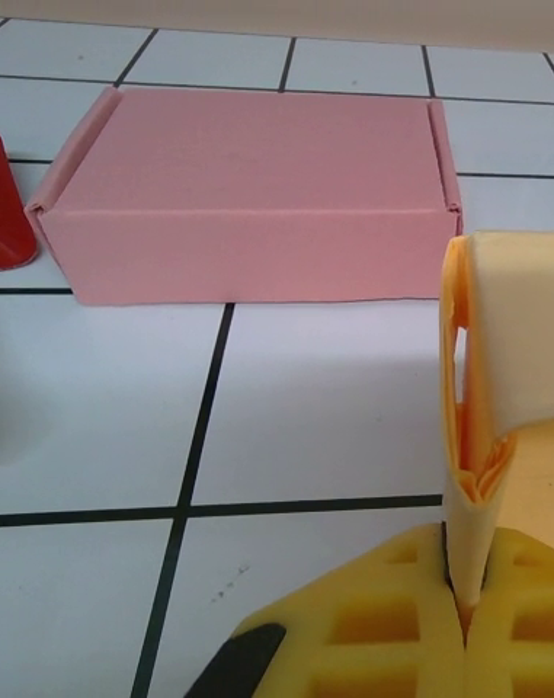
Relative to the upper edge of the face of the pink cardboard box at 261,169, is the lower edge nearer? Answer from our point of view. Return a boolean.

true

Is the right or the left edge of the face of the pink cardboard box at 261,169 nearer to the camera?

right

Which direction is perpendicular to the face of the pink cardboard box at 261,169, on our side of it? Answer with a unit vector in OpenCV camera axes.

(-0.13, -0.68, -0.72)

